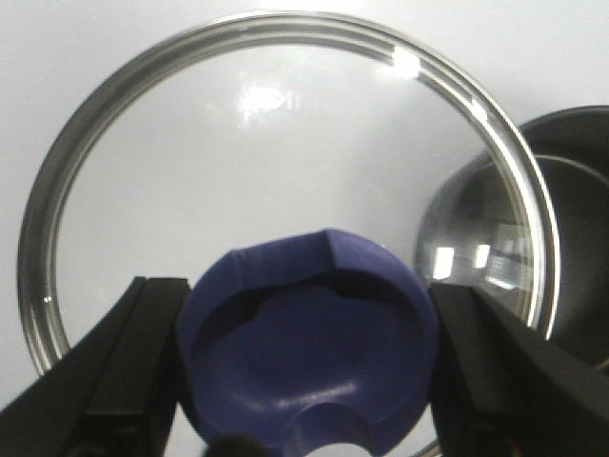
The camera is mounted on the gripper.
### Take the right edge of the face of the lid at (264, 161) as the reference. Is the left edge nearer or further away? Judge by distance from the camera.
further away

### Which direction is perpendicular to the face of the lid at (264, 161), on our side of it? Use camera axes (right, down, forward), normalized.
(-0.07, -0.01, -1.00)

